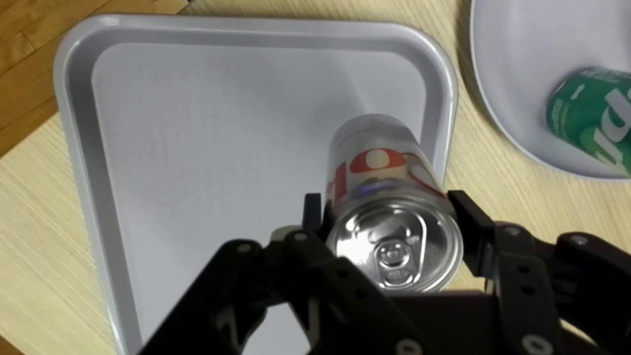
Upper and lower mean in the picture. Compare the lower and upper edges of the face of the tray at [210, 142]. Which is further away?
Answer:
lower
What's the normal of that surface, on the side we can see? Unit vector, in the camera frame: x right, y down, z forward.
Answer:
(-0.05, 0.38, -0.92)
